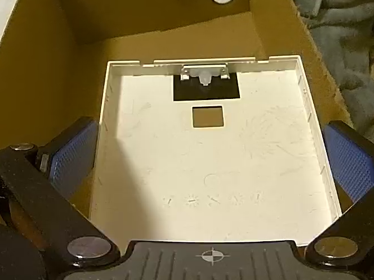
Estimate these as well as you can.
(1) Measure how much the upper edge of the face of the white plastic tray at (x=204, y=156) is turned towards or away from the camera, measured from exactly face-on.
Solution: 31 degrees away from the camera
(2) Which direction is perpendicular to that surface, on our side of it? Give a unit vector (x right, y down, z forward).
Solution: [-0.04, -0.55, -0.83]
